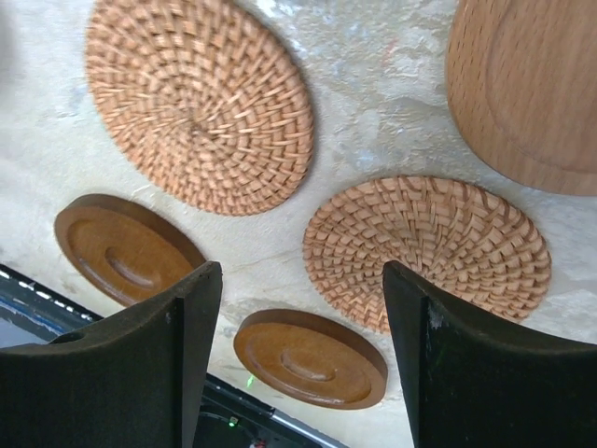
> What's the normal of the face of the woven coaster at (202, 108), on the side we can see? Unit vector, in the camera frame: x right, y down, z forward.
(-0.31, 0.64, -0.70)
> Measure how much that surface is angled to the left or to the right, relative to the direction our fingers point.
to the left by 17 deg
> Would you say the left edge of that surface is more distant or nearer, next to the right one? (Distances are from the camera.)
more distant
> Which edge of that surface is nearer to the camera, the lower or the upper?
the upper edge
